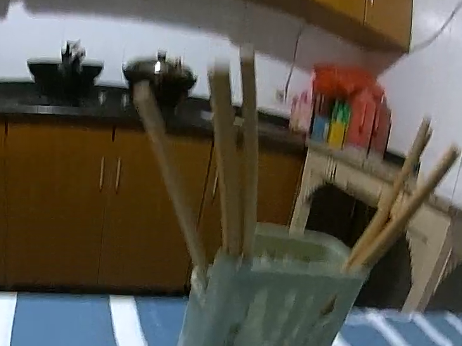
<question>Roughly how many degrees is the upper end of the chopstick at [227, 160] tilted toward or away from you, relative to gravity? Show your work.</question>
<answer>Ends: upper [215, 66]; lower [233, 255]
Axis, lower to upper (right, down, forward): (-0.05, -0.83, -0.55)
Up: (0.23, -0.96, -0.17)
Result: 25 degrees toward me</answer>
